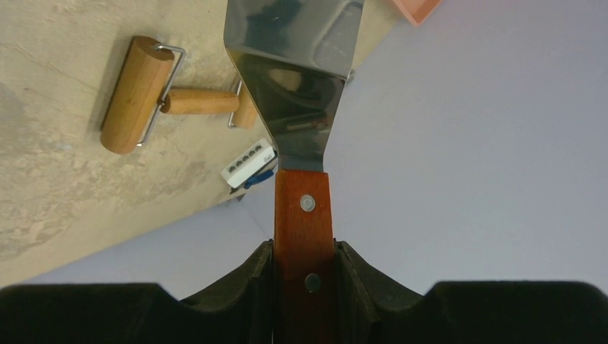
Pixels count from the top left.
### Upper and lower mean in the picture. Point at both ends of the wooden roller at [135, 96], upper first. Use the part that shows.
[158, 41] and [113, 152]

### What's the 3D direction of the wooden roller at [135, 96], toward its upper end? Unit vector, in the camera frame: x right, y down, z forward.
(0.58, -0.65, -0.49)

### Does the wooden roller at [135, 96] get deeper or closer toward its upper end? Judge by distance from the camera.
closer

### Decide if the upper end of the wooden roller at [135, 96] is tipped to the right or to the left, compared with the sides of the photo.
right

